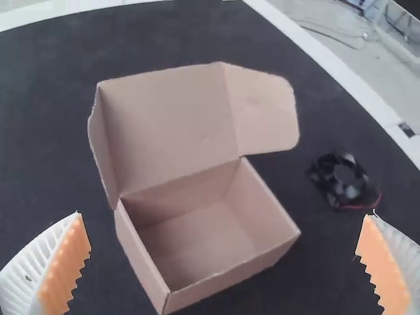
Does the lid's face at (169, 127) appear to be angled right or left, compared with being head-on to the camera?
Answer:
Right.
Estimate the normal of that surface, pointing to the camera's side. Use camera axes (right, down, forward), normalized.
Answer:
[0.55, 0.12, -0.83]
